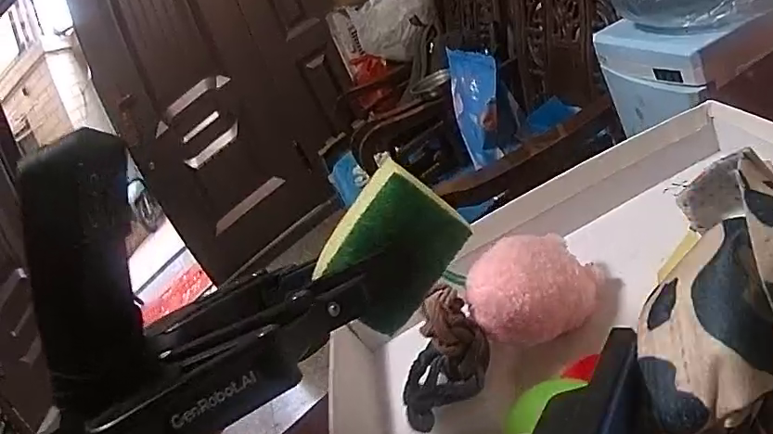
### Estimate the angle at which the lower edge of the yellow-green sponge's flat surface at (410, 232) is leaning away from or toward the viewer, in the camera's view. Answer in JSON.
{"direction": "away", "degrees": 25}

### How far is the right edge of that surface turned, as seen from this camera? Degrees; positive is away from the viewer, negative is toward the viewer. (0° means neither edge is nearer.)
4

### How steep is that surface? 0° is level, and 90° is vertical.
88°

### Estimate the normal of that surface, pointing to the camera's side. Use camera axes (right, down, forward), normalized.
(0.02, 0.40, -0.92)

